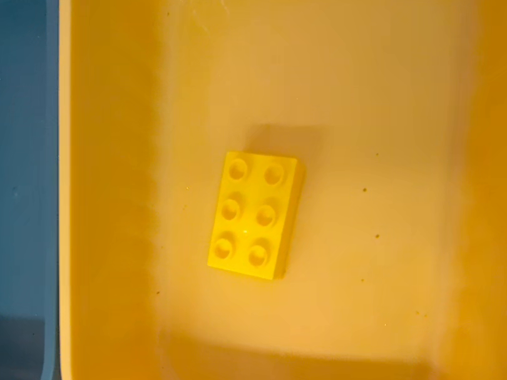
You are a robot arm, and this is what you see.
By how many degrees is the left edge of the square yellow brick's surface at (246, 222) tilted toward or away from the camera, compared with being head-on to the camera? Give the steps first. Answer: Normal (right, down, forward): x=-0.25, y=-0.18, z=-0.95
Result: away from the camera by 15 degrees
